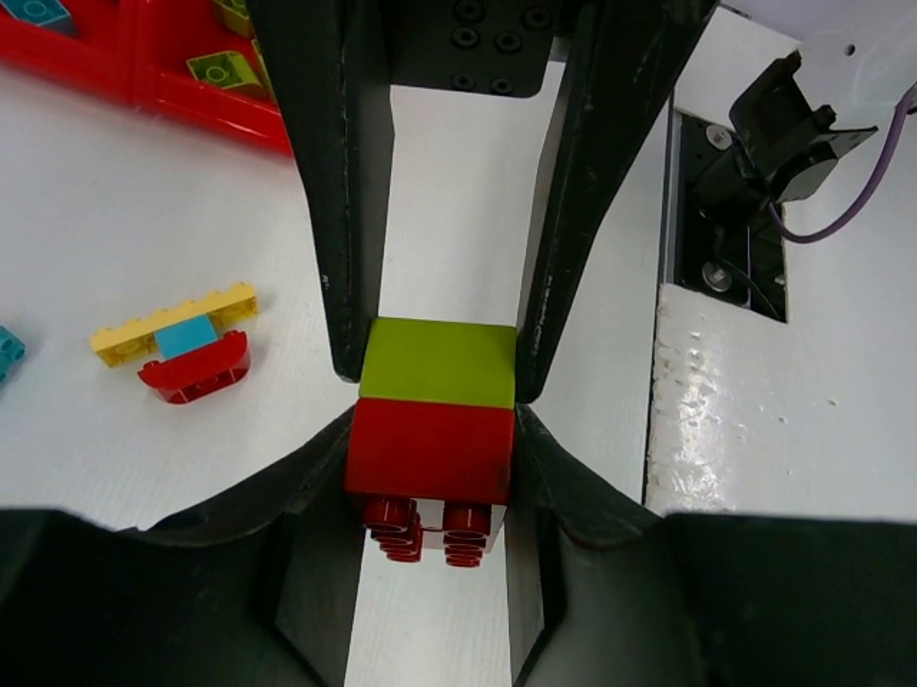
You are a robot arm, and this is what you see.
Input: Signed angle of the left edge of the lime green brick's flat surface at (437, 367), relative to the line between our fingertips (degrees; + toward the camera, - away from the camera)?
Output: 1
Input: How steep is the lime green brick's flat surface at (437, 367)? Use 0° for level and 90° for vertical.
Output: 16°
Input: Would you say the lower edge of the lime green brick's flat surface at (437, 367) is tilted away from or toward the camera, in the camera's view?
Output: toward
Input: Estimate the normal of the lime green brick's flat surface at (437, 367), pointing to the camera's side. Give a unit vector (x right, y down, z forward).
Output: x=0.03, y=-0.49, z=-0.87
